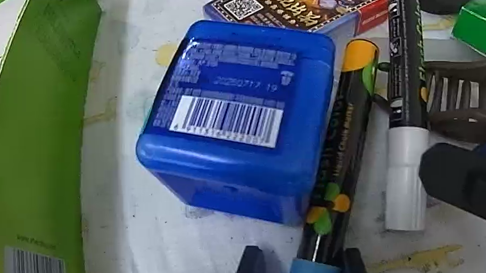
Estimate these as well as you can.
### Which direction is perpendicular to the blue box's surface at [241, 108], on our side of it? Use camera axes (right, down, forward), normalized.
(-0.10, -0.43, -0.90)

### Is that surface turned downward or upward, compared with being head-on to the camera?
Up.

